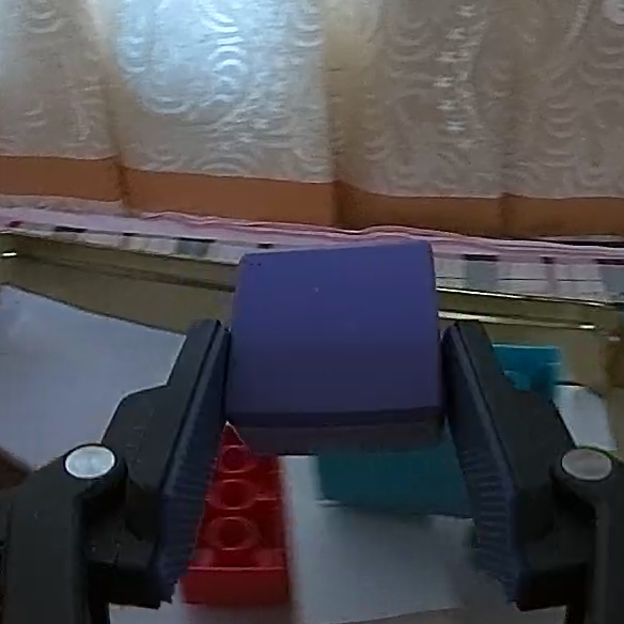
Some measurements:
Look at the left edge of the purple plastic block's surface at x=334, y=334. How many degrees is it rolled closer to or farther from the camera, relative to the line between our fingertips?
Farther by 8°.
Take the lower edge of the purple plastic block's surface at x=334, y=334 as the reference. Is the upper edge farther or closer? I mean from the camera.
Farther.
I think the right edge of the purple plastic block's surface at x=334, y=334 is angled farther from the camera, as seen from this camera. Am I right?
No.
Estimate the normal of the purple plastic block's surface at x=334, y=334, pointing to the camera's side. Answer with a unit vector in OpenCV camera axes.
x=-0.16, y=-0.55, z=-0.82
